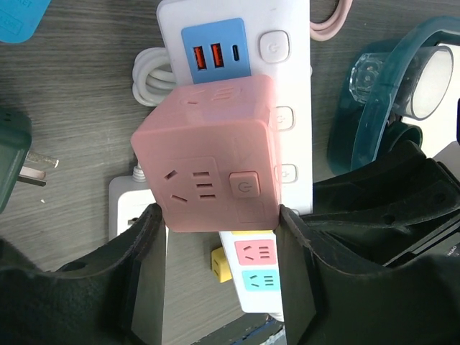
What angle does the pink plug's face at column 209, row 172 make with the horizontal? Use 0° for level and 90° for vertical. 38 degrees.
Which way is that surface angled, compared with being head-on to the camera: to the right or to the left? To the left.
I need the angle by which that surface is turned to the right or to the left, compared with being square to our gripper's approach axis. 6 degrees to the left.
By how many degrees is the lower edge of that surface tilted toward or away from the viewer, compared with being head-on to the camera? 33 degrees away from the viewer.
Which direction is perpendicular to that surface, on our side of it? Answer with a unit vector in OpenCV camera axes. x=-0.09, y=0.55, z=-0.83
